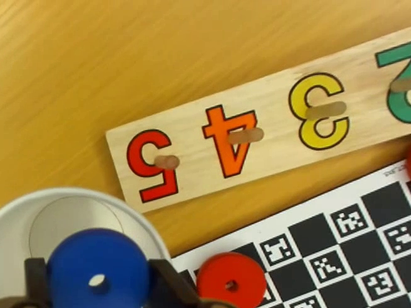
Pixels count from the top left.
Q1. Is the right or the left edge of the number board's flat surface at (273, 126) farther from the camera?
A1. Right

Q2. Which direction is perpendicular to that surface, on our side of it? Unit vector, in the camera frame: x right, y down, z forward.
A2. [0.20, 0.03, -0.98]

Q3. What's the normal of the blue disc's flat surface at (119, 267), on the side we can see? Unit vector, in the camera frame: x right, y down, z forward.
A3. [0.31, 0.00, -0.95]

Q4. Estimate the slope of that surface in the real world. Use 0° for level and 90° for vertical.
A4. 7 degrees

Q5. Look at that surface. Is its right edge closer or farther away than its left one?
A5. Farther away

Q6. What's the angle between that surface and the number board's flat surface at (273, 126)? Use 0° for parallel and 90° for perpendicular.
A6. 7 degrees

